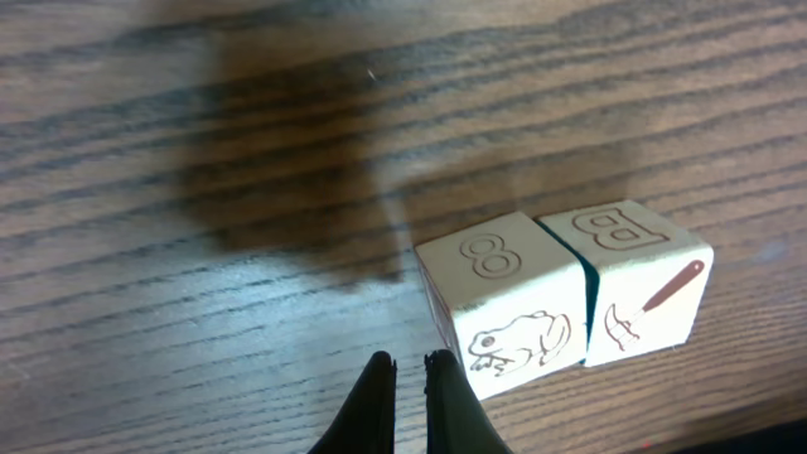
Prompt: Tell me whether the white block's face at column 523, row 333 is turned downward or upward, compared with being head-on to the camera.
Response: Downward.

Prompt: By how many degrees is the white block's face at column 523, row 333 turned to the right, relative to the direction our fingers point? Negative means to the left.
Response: 16

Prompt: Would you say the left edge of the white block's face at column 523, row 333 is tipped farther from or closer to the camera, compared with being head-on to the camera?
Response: Closer to the camera.

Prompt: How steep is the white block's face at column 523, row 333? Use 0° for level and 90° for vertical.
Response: 7°.

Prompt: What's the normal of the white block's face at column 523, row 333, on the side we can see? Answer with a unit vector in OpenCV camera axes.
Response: x=0.26, y=0.33, z=-0.91

